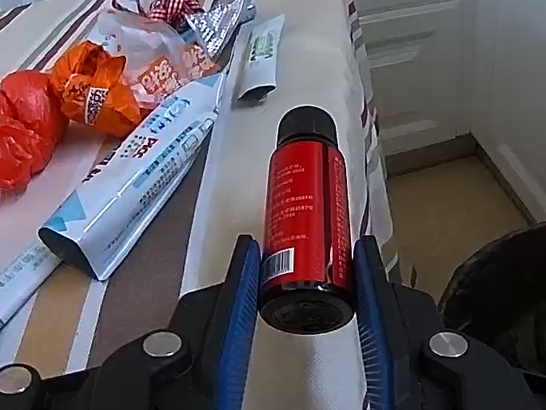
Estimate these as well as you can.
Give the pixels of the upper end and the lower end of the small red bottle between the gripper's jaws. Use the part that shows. (304, 106) and (315, 335)
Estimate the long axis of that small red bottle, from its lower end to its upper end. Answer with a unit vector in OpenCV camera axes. [0.02, -0.75, 0.66]
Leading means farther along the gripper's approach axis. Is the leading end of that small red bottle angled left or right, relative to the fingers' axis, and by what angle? 2 degrees left.
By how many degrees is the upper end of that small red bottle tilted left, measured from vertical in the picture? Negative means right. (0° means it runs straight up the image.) 3
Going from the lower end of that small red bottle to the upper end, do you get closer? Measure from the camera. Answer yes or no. No.
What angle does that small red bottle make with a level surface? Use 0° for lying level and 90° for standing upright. 5 degrees.
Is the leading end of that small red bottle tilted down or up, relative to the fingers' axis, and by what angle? 25 degrees up.
